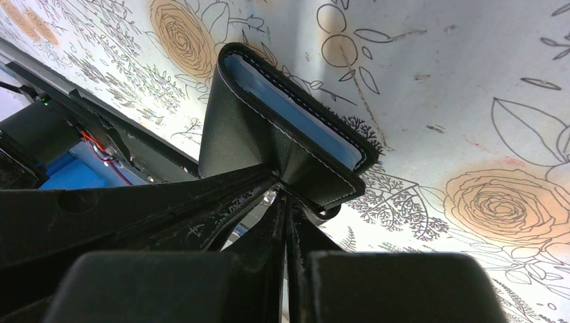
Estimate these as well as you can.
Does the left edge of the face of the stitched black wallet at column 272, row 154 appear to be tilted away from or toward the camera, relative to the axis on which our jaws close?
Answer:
away from the camera
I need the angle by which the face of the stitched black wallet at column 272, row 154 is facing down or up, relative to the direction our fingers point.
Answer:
up by 1°
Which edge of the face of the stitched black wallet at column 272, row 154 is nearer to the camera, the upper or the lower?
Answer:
the upper edge
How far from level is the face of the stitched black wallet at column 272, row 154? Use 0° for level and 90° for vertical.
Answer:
4°
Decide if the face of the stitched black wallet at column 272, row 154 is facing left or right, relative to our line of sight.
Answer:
left
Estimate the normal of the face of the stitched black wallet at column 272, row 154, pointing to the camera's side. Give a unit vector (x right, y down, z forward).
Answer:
(-0.53, 0.64, -0.55)
